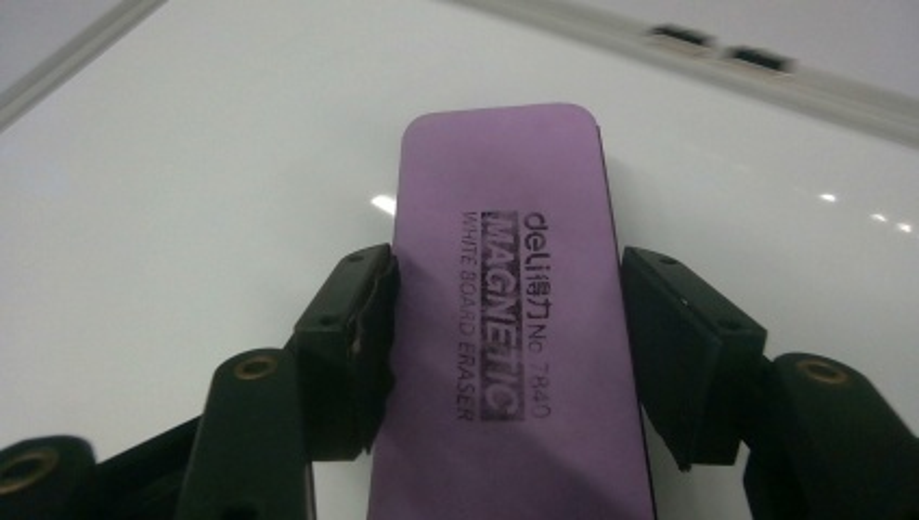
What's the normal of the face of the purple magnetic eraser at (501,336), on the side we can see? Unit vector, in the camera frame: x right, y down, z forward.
[-0.12, -0.39, -0.91]
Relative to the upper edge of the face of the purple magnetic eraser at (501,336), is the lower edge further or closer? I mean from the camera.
closer
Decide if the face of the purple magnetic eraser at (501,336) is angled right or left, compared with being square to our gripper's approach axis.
left
